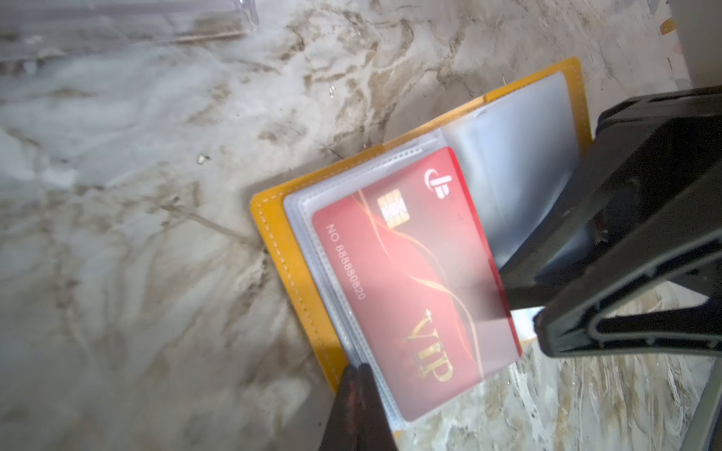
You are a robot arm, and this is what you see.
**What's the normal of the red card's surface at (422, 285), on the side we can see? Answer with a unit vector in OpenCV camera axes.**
x=0.15, y=0.05, z=-0.99

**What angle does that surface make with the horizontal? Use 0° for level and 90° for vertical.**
24°

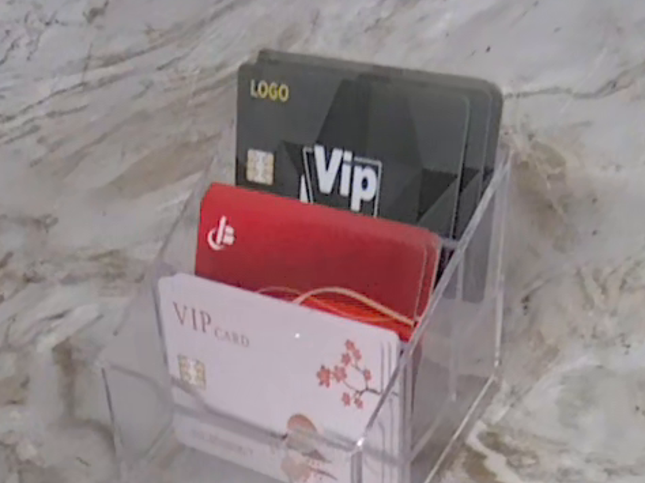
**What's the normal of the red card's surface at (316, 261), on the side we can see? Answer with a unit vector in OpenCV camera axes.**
x=-0.52, y=-0.17, z=-0.84

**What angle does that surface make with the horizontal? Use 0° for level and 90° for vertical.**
43°

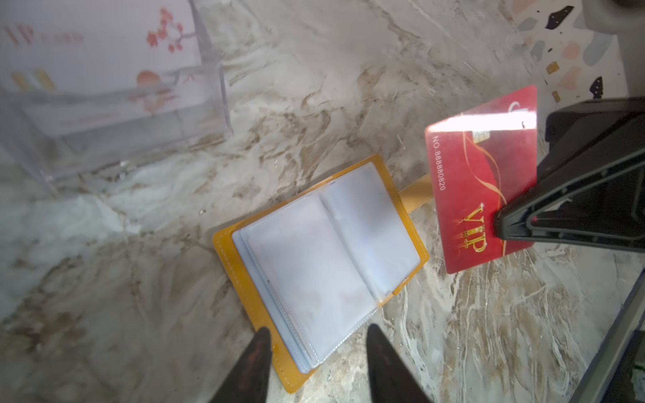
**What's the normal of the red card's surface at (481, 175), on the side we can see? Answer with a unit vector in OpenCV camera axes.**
x=0.07, y=0.29, z=-0.95

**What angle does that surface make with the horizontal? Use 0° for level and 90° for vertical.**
41°

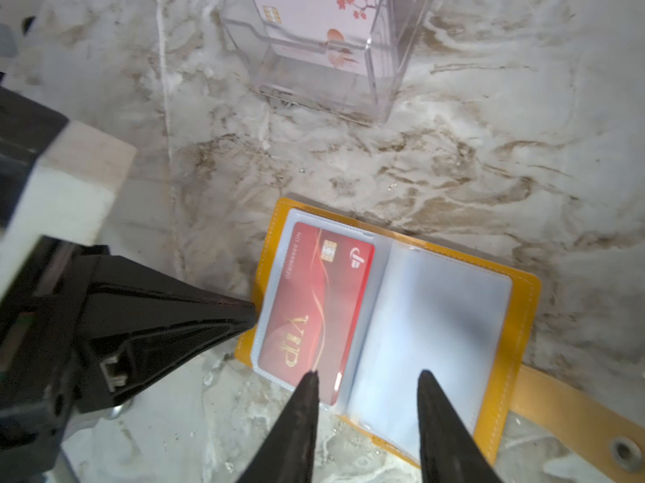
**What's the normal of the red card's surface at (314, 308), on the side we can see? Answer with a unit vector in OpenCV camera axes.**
x=-0.44, y=-0.07, z=-0.89

